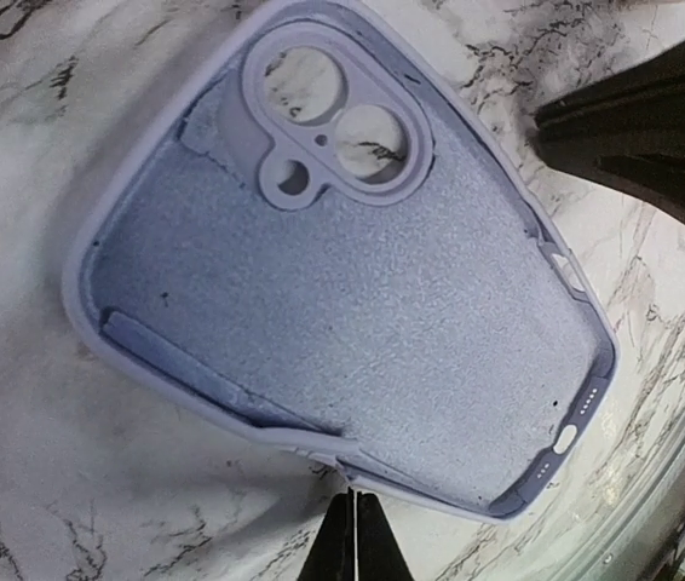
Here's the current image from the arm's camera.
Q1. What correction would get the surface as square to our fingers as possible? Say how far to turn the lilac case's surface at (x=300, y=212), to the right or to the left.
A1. turn it left by 26 degrees

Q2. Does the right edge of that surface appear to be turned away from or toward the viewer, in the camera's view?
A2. away

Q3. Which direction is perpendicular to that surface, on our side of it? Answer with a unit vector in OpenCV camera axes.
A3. x=0.40, y=0.20, z=-0.89

